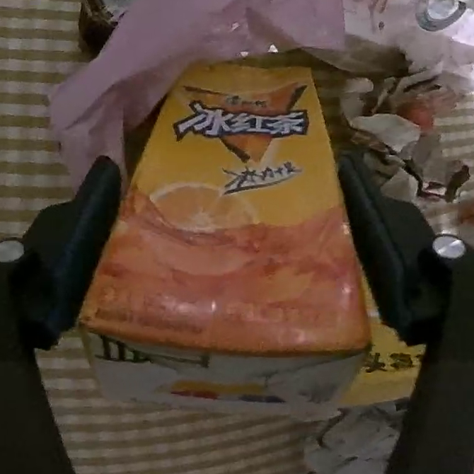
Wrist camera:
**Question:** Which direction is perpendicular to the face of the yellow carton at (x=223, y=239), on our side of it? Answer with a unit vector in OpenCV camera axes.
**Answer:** (0.07, -0.66, -0.75)

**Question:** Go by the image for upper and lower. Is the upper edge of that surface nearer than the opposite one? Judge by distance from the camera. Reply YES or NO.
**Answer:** NO

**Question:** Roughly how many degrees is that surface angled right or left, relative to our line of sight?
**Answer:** 4 deg right

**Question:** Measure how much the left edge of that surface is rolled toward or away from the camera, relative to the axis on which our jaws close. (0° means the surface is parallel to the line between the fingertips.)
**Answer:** 3 deg toward the camera

